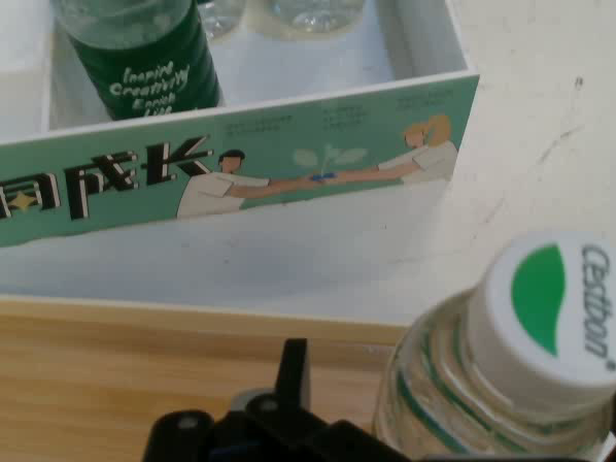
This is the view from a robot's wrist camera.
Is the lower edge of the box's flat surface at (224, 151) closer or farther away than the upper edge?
farther away

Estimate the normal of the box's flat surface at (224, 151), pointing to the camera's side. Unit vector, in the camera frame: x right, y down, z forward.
(0.15, 0.86, -0.49)

